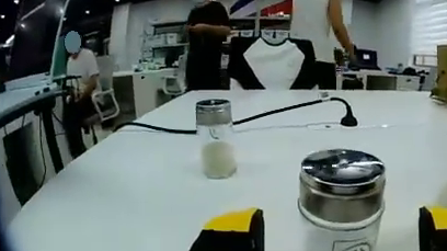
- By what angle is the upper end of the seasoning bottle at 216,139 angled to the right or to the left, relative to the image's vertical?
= to the left by 6 deg
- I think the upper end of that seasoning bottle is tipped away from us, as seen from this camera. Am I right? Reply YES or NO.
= NO
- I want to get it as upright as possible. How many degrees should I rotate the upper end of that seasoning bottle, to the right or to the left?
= turn it to the left by 1 deg
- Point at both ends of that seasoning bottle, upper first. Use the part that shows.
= 213,99 and 221,178
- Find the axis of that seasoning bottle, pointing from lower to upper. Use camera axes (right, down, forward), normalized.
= [-0.07, -0.97, -0.24]
